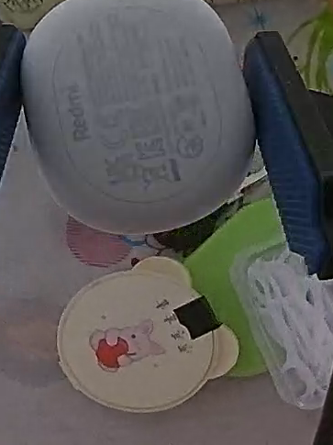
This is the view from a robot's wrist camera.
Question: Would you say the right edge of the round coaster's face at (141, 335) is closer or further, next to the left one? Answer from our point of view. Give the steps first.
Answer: Normal (right, down, forward): (-0.13, -0.05, -0.99)
Result: closer

